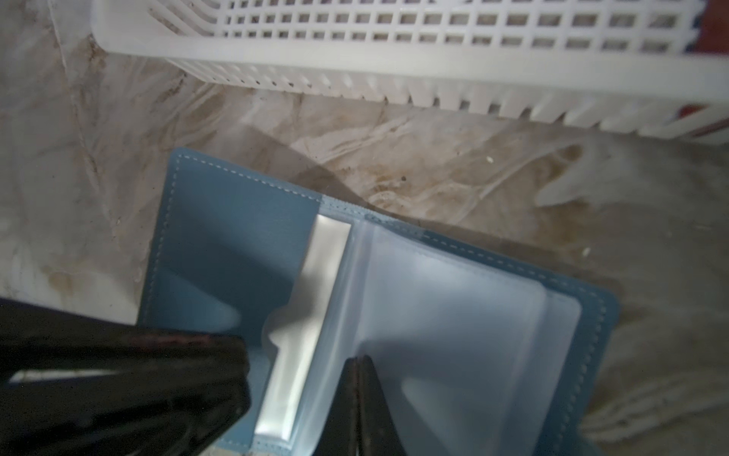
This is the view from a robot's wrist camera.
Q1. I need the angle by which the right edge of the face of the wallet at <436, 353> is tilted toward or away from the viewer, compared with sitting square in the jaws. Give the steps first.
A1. Normal (right, down, forward): (-0.31, -0.05, -0.95)
Line between the fingertips: (1.00, 0.00, 0.03)
Result: toward by 20°

